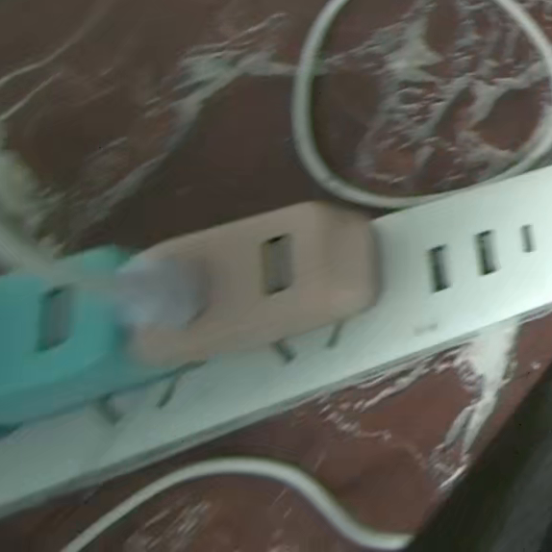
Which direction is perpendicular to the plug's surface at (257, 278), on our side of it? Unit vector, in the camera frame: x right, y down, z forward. (-0.32, -0.09, -0.94)
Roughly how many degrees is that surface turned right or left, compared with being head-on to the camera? 20° left
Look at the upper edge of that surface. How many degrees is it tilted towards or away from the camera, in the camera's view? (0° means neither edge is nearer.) 6° away
